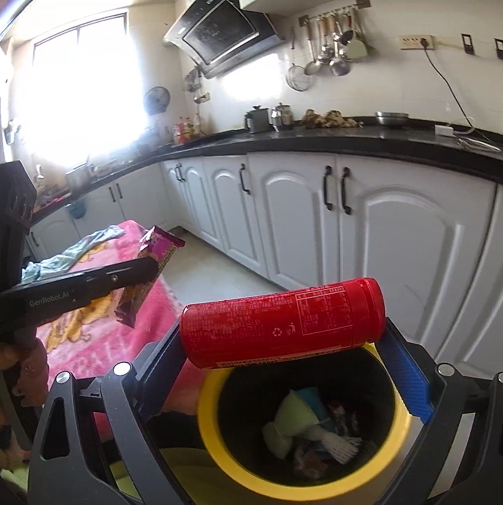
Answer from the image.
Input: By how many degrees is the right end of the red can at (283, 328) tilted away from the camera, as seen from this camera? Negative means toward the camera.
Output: -3
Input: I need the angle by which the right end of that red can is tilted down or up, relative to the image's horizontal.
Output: up by 9 degrees
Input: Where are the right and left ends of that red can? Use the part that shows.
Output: (384, 306) and (181, 340)
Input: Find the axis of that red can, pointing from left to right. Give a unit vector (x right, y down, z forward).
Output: (0.98, -0.18, -0.13)
